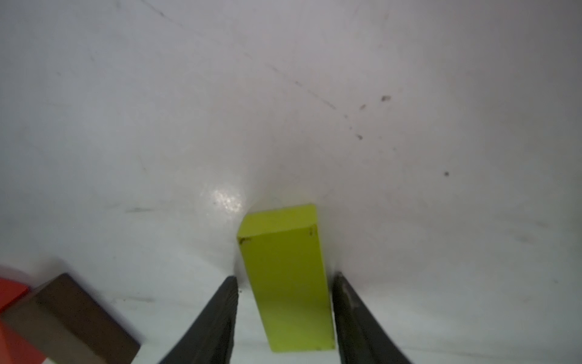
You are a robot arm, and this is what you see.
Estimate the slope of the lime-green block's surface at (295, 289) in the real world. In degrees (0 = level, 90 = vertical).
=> 1 deg
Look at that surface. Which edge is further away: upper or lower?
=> the lower edge
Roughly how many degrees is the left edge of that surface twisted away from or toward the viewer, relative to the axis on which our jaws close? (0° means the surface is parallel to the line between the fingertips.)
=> away from the viewer by 3 deg
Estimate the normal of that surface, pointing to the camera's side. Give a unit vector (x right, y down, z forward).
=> [-0.02, 0.39, -0.92]
